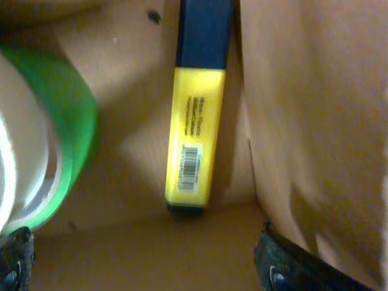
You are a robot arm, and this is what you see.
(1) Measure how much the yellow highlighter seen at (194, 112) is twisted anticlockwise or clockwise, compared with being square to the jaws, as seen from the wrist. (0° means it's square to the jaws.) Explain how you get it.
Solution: Ends: upper (206, 0); lower (183, 214)
Axis, lower to upper (right, down, forward): [0.10, -0.95, -0.31]
Fingers: [-0.16, -0.42, 0.90]
Result: Clockwise by 2 degrees
